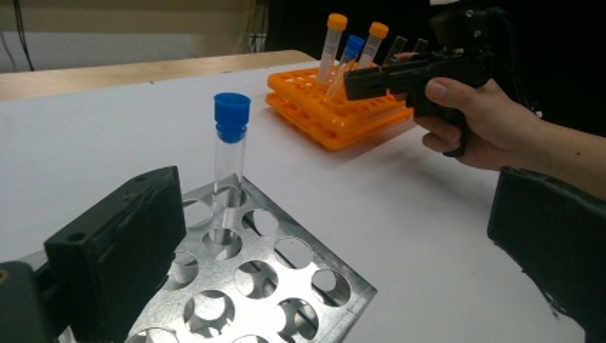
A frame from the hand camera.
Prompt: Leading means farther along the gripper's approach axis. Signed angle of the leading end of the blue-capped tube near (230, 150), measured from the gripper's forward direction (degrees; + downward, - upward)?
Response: 64

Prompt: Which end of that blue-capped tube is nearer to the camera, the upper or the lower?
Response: The upper end

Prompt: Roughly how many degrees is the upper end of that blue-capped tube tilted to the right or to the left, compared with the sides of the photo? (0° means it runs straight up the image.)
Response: 1° to the right

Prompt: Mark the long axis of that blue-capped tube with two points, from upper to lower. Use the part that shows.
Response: (231, 93) and (229, 206)

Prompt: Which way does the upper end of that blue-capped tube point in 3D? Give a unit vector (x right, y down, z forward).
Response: (0.17, -0.71, -0.68)

